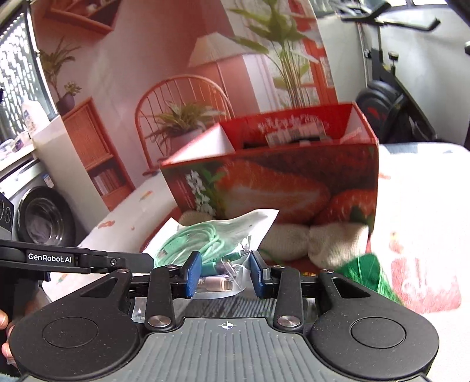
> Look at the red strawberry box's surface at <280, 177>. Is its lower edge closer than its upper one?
no
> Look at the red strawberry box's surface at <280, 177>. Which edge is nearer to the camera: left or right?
right
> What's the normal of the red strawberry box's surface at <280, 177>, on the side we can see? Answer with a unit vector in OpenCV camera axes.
[-0.39, 0.54, -0.75]
